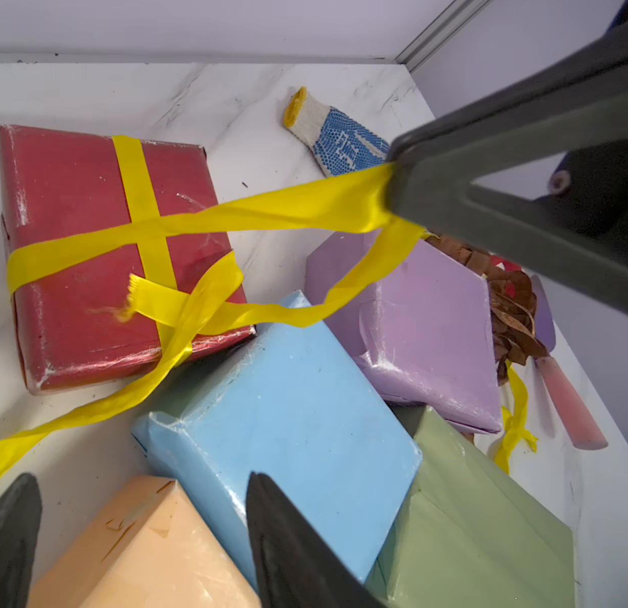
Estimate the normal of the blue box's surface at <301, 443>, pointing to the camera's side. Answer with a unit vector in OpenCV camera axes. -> x=0.70, y=-0.30, z=-0.65
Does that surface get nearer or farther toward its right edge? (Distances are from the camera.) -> Farther
